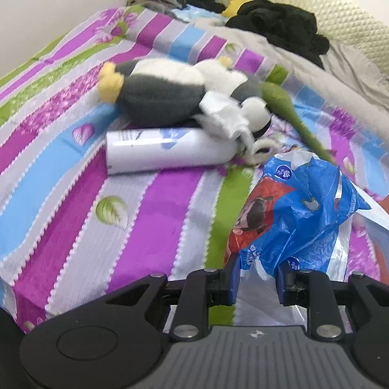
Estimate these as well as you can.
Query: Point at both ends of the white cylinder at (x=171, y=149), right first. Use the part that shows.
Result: (x=237, y=147) and (x=106, y=154)
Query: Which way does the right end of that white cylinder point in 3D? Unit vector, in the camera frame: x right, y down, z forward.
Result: (0.91, -0.12, 0.40)
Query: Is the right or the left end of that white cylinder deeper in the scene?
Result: right
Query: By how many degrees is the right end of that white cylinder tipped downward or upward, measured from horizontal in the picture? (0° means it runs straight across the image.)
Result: 3 degrees up
